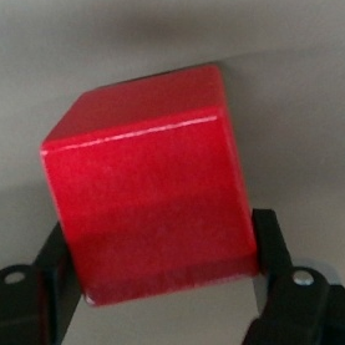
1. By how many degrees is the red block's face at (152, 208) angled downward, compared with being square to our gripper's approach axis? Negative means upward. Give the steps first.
Normal (right, down, forward): x=-0.04, y=0.43, z=-0.90
Fingers: x=0.06, y=-0.33, z=0.94
Result: 7
